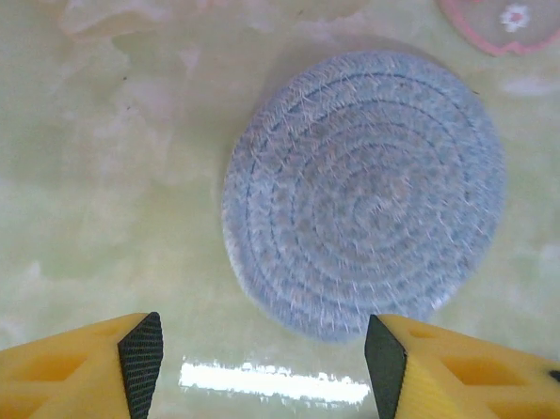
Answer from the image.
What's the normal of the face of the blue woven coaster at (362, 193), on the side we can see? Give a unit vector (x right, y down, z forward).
(0.17, 0.21, -0.96)
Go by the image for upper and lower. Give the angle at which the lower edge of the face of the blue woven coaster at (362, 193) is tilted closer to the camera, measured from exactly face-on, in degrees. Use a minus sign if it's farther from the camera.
-10
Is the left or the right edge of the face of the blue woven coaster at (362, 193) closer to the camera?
the left edge
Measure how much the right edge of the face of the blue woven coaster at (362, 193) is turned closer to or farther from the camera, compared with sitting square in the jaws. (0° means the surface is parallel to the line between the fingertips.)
7° farther from the camera
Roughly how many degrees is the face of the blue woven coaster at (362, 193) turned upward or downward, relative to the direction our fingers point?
20° upward
